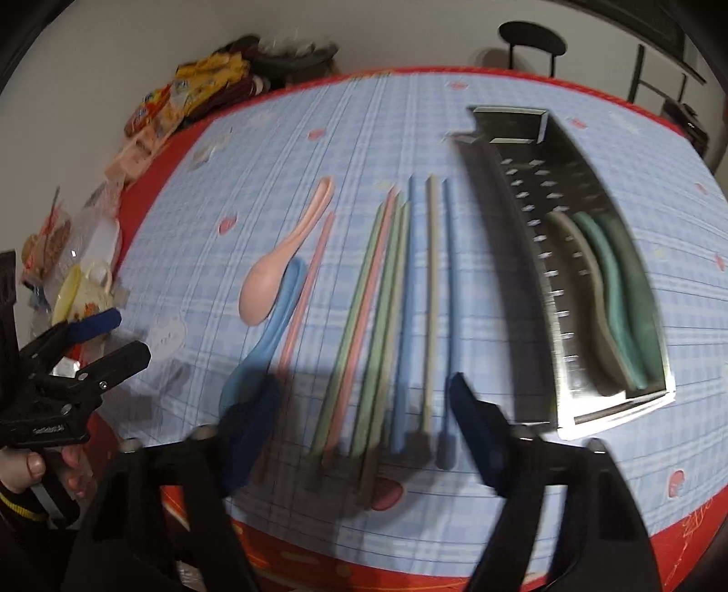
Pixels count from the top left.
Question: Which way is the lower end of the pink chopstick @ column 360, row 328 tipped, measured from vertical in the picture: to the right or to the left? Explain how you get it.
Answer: Ends: lower column 325, row 468; upper column 395, row 187
Result: left

